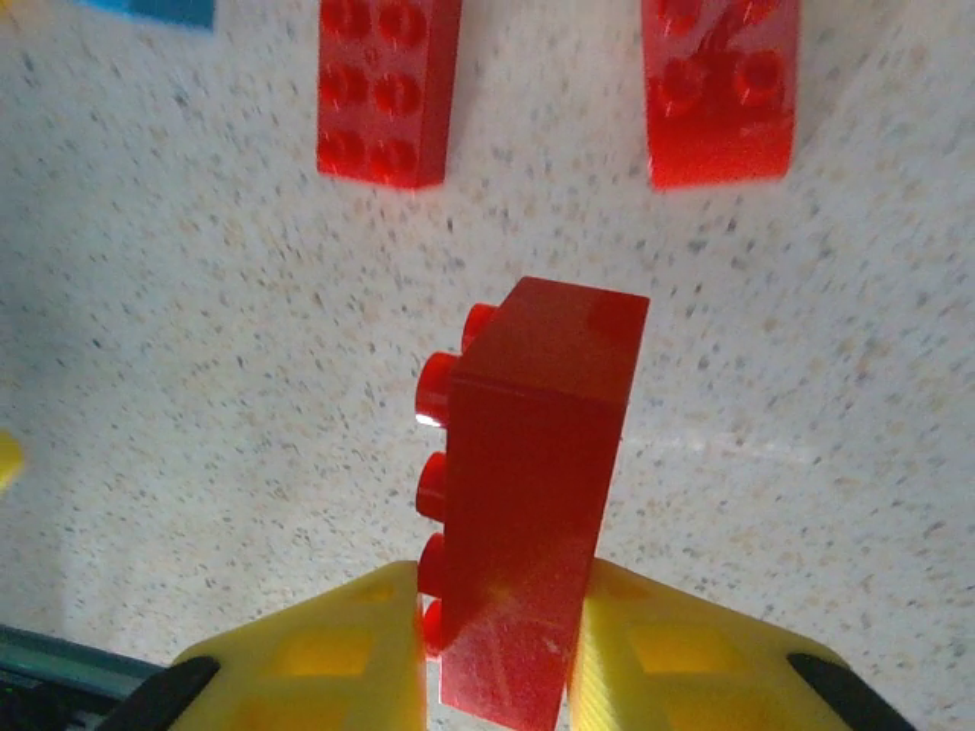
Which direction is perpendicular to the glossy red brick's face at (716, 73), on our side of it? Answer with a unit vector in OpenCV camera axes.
x=-0.33, y=0.43, z=-0.84
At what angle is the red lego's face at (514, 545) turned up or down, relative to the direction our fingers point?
Down by 3 degrees.
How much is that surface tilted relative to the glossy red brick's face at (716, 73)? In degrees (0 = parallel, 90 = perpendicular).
4 degrees.
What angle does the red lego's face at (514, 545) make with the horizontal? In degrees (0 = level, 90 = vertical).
7 degrees.
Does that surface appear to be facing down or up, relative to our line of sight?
Down.
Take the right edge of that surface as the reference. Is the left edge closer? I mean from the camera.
No.
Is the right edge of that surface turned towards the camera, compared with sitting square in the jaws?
Yes.
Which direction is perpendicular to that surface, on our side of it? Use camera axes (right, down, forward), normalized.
x=-0.27, y=0.47, z=-0.84
